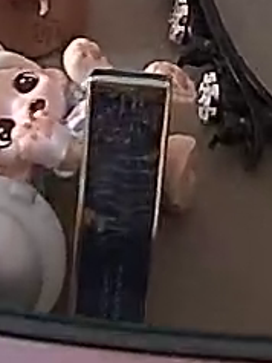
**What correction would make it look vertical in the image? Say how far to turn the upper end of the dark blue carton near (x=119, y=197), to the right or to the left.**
turn it 6 degrees to the left

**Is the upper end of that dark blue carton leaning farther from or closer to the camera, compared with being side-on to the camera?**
closer to the camera

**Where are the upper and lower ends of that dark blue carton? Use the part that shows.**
(x=132, y=70) and (x=106, y=322)

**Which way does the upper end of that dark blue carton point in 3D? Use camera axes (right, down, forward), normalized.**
x=0.09, y=-0.97, z=-0.24

